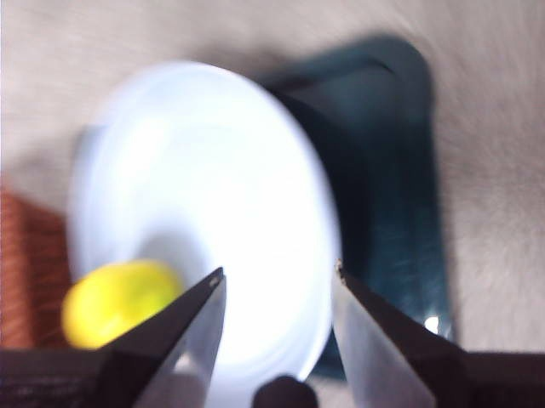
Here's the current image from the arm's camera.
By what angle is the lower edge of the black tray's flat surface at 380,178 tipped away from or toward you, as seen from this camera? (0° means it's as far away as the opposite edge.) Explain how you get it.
Normal (right, down, forward): (-0.58, 0.06, -0.81)
Result: 0 degrees
